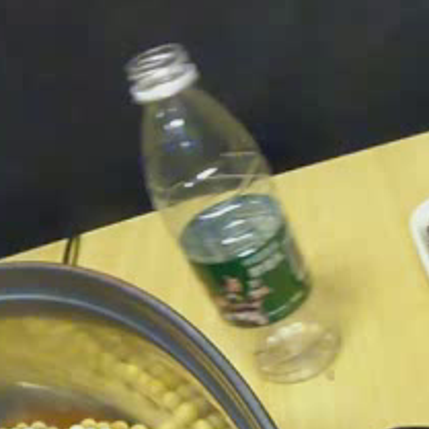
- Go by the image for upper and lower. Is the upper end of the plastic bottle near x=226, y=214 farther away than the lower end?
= Nope
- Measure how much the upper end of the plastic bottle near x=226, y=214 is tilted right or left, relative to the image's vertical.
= 26 deg left
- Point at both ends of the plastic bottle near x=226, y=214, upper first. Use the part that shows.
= x=152, y=48 and x=310, y=376
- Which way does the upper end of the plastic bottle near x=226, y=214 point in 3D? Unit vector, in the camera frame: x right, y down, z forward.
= [-0.38, -0.85, -0.37]
